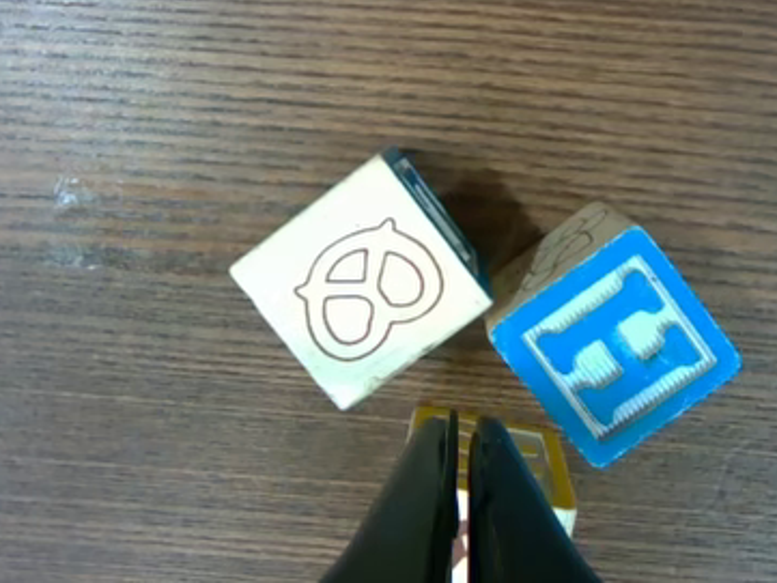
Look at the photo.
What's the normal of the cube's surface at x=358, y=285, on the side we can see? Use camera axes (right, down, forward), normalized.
[-0.12, 0.26, -0.96]
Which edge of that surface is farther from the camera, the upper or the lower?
lower
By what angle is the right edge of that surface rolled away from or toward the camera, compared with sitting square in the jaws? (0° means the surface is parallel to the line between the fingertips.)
1 degree toward
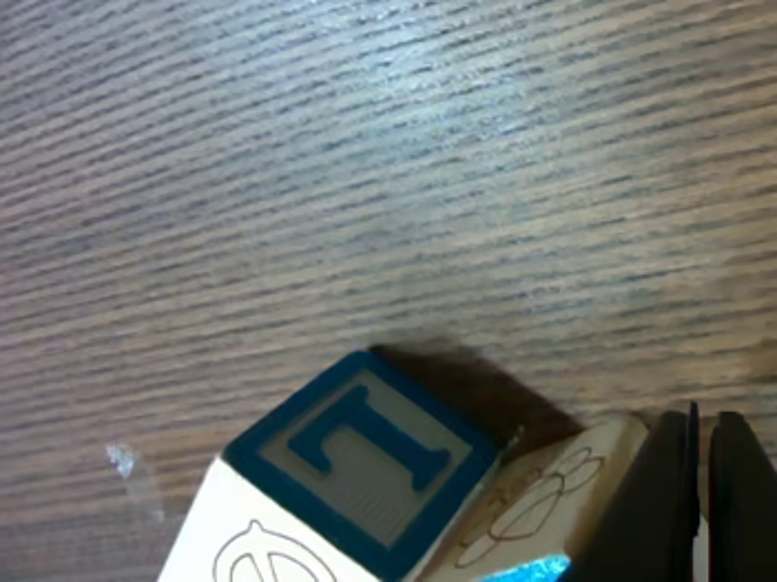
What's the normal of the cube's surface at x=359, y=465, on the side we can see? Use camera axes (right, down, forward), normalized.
[0.33, -0.71, -0.61]
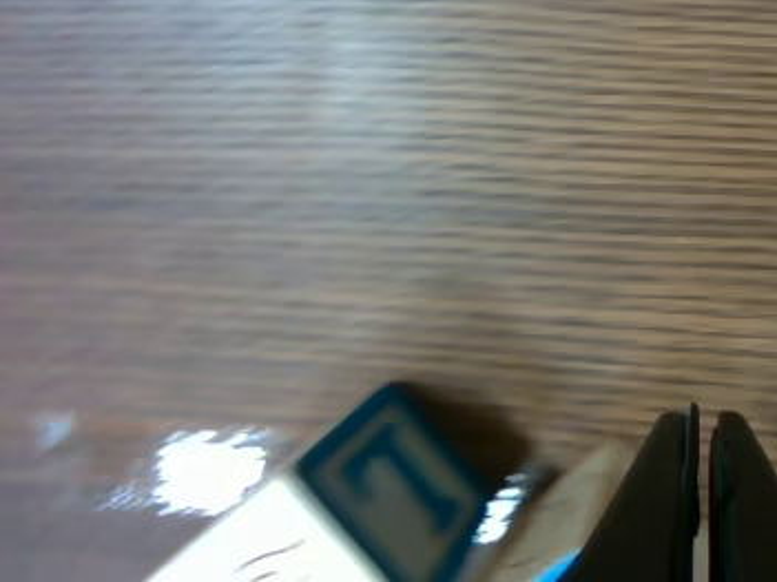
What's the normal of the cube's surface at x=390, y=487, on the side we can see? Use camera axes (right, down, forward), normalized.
[0.64, -0.57, -0.52]
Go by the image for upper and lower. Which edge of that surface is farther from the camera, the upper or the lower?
upper
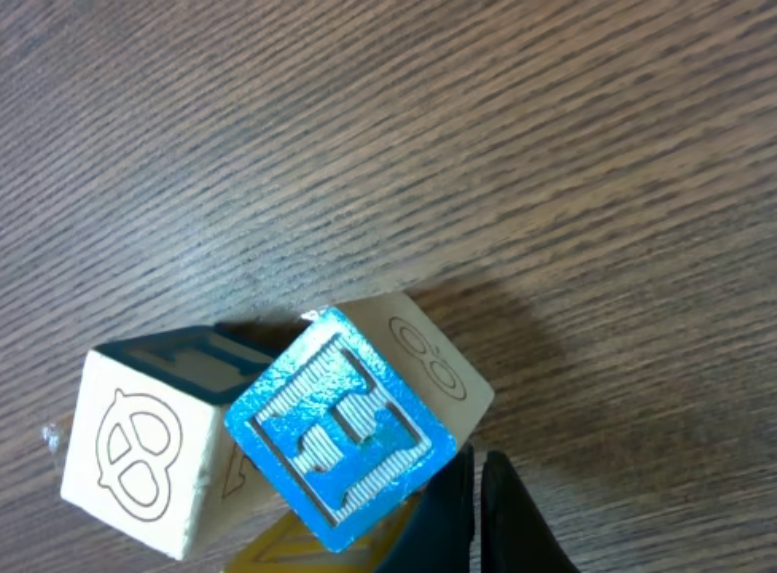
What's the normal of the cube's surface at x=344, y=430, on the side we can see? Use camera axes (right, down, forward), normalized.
[-0.37, 0.07, -0.93]
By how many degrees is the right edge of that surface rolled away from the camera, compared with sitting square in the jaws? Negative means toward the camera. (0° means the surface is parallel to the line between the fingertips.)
-12
